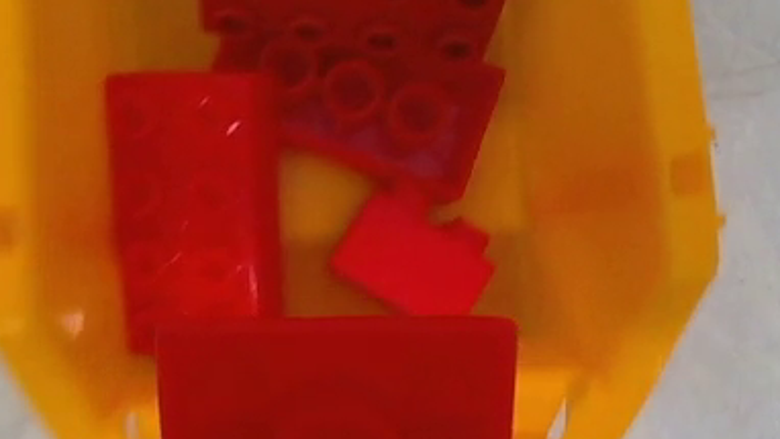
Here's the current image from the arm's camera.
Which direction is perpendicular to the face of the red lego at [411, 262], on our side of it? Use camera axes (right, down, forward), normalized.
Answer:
(0.11, -0.08, -0.99)
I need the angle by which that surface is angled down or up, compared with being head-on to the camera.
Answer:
1 degree up
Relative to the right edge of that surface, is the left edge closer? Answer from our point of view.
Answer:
Yep
